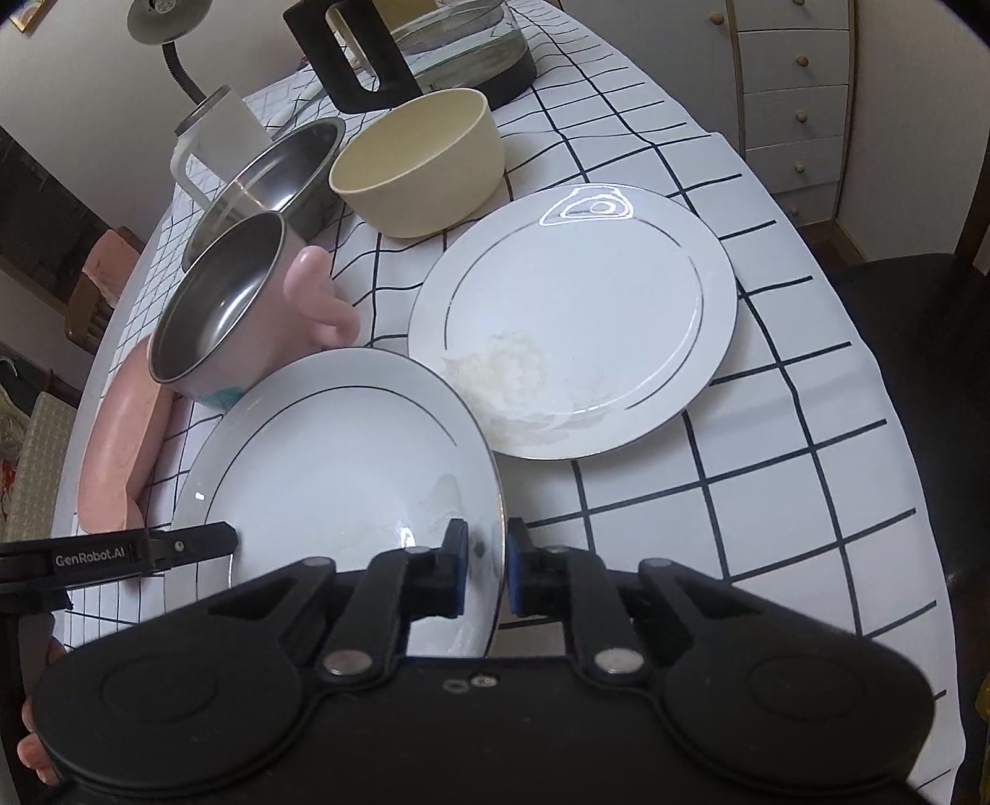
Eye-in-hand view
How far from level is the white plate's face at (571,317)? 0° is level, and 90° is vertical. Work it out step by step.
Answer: Normal (right, down, forward): (-0.35, -0.41, -0.84)
Up: (-0.35, -0.42, -0.83)
Result: 1°
